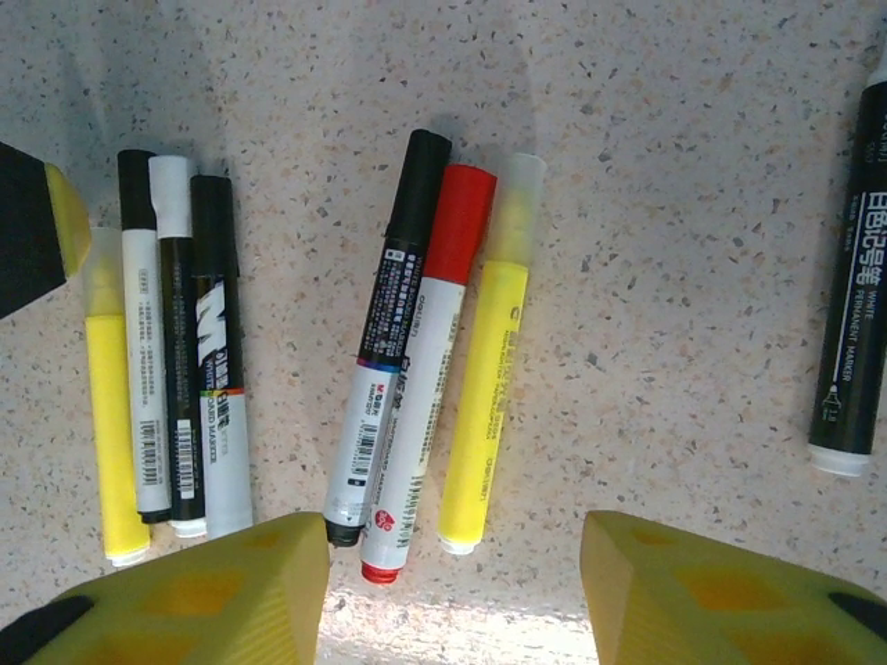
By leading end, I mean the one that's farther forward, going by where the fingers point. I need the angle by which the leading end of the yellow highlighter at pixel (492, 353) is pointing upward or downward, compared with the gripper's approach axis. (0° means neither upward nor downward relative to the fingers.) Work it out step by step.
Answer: Ends: upper (525, 154); lower (458, 554)
Axis, lower to upper (right, down, forward): (0.16, -0.99, -0.01)
Fingers: (0.01, -0.43, 0.90)
Result: Up by 65°.
